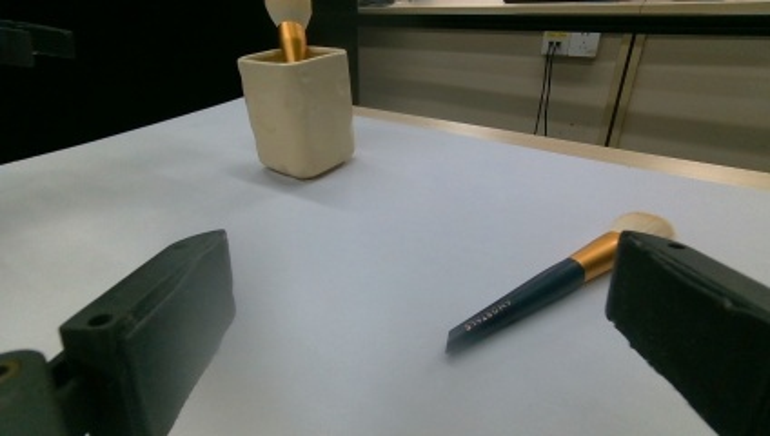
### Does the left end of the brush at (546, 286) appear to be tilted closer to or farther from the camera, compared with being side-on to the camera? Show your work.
Ends: left (446, 351); right (658, 212)
Axis, right to left (right, down, forward): x=-0.84, y=0.37, z=-0.40
Result: Closer.

